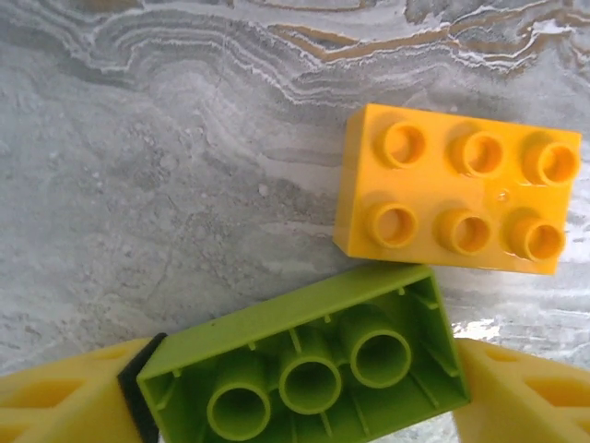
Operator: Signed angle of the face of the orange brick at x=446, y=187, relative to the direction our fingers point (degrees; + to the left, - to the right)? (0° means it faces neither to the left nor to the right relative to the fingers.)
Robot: -4
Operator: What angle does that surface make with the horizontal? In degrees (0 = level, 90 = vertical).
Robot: 1°.
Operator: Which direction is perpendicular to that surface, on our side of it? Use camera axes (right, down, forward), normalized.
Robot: [0.04, 0.11, -0.99]
